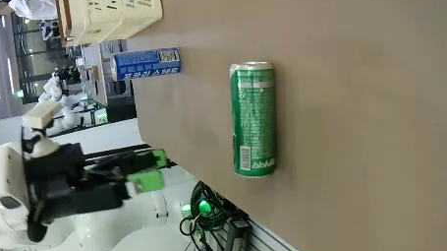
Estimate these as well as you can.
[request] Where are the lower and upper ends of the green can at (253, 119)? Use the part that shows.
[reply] (256, 176) and (248, 62)
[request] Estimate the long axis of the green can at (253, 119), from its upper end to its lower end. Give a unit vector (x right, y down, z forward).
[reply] (0.08, 0.97, 0.22)
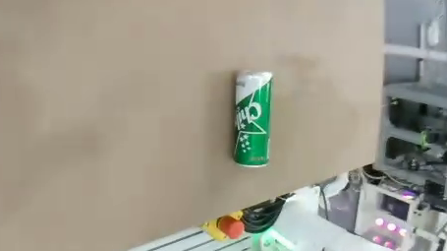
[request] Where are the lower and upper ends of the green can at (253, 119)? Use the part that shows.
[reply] (249, 167) and (256, 70)
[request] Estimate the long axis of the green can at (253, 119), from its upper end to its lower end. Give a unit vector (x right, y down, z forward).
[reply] (-0.06, 0.98, 0.20)
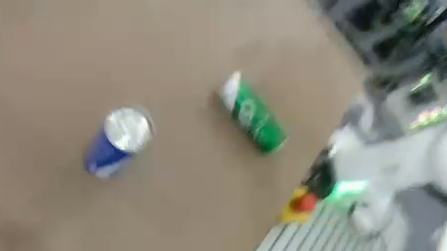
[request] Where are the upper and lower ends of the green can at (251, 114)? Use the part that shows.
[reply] (224, 80) and (278, 149)
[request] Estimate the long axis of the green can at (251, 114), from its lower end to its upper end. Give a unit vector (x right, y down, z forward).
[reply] (-0.62, -0.78, -0.08)
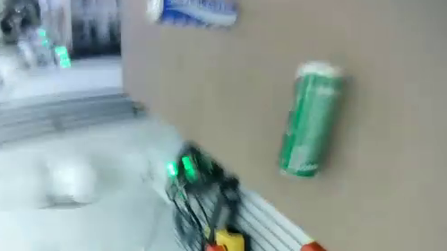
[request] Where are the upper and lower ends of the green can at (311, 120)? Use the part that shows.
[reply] (323, 62) and (296, 176)
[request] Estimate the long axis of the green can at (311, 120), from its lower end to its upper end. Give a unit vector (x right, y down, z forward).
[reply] (0.14, -0.93, -0.34)
